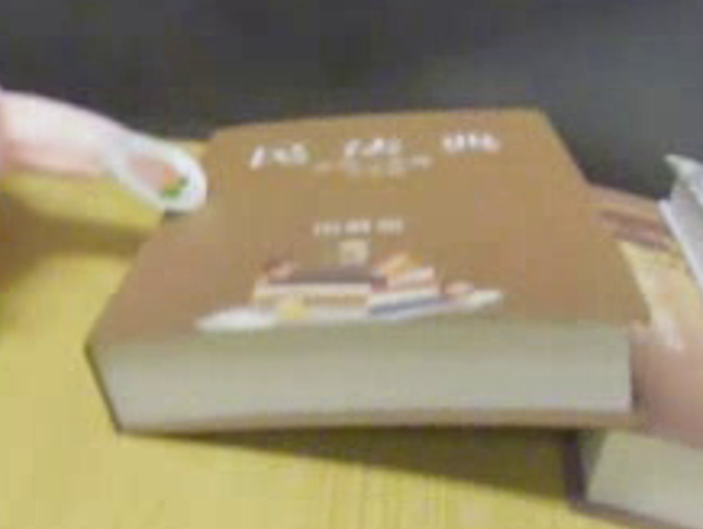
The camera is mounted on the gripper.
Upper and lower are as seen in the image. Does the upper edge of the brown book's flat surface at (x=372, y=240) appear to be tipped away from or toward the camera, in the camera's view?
away
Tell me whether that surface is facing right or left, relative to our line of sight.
left
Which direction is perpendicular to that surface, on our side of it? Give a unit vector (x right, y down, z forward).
(-0.14, -0.91, -0.39)
